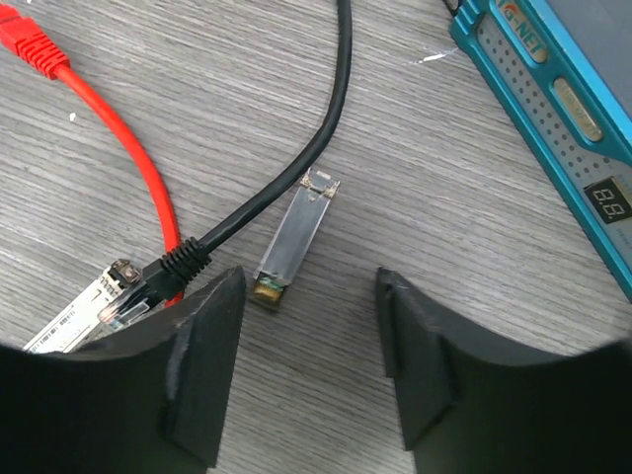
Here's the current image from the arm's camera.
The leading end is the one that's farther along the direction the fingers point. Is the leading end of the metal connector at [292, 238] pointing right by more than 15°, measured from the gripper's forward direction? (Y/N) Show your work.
Ends: upper [326, 174]; lower [259, 303]
Axis, lower to upper (right, down, forward): (0.44, -0.87, 0.23)
Fingers: (0.01, -0.77, 0.64)
Result: Y

